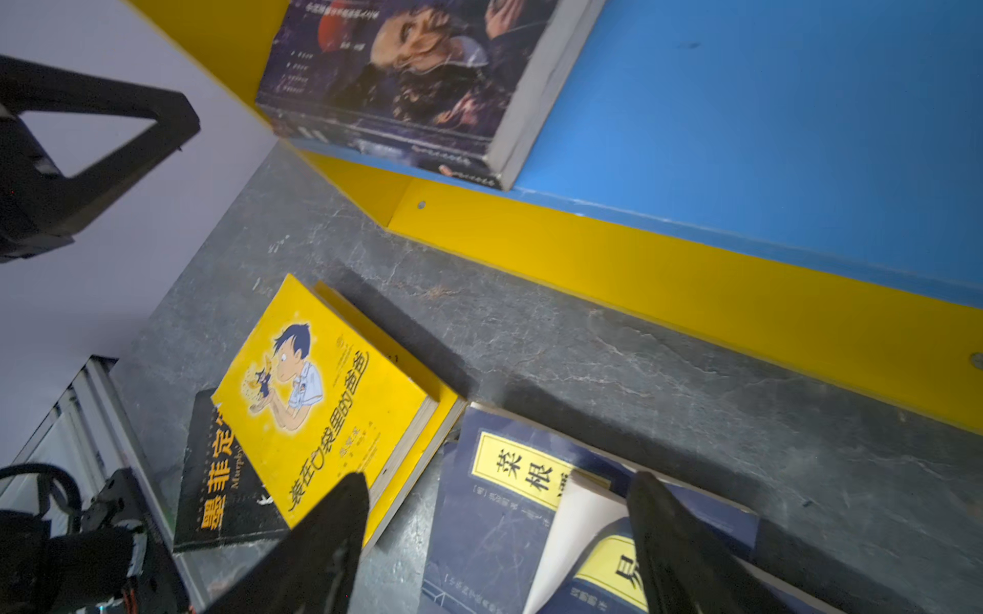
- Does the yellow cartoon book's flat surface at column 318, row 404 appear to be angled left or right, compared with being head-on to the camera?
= Left.
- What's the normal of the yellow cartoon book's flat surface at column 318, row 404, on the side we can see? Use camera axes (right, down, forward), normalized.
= [-0.38, -0.28, -0.88]
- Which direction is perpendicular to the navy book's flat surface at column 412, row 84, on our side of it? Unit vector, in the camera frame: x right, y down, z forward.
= [-0.39, -0.25, -0.89]
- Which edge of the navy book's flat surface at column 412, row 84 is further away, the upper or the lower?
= Upper.
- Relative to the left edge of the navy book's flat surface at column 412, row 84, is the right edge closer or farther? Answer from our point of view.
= Closer.
